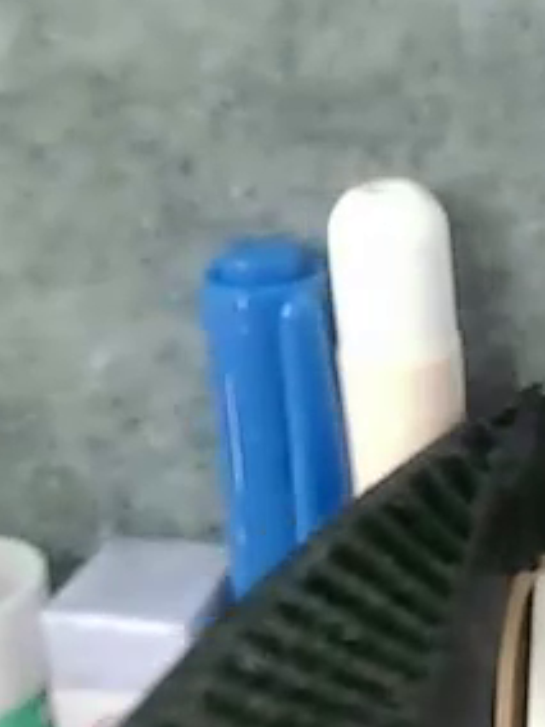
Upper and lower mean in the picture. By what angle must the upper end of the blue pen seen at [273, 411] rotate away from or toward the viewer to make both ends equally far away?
Turn it away from the viewer by 24°
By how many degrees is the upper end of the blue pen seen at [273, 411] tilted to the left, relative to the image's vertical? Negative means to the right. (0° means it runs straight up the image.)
3
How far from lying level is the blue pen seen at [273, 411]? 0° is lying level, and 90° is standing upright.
3°
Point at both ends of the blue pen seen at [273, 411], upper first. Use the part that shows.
[263, 238] and [283, 590]
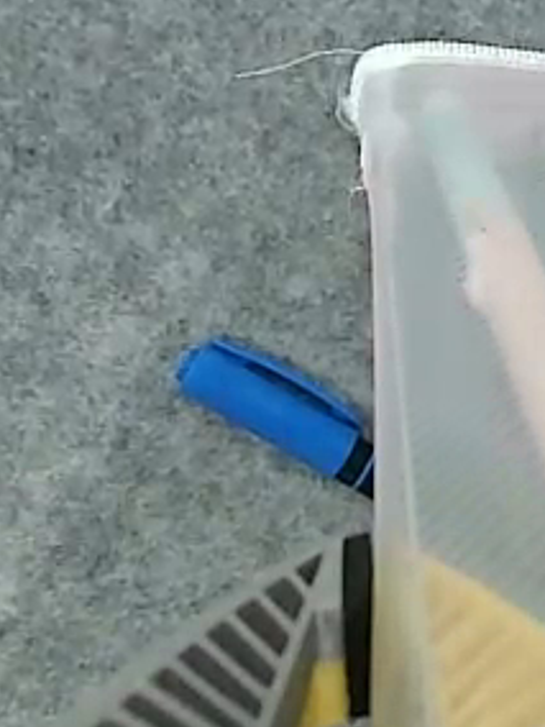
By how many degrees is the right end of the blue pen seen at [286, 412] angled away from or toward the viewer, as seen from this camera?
Away from the viewer by 10°
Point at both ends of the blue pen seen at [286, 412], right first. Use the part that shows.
[385, 471] and [185, 351]
